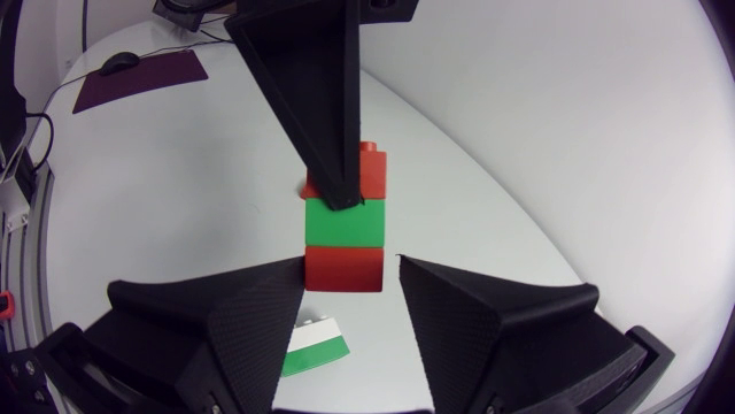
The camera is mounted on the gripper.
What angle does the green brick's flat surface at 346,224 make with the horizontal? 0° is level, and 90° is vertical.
45 degrees.
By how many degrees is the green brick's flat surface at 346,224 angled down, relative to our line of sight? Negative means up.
4
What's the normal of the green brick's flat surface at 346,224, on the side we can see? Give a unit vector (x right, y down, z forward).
x=0.08, y=0.00, z=-1.00
